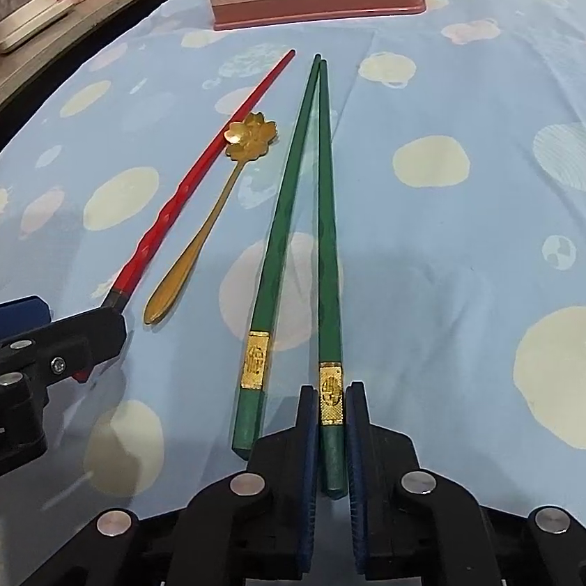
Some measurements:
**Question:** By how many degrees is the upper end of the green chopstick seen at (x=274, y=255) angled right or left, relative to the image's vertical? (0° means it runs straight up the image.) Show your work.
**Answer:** Ends: upper (x=318, y=55); lower (x=241, y=458)
Result: Right by 11°

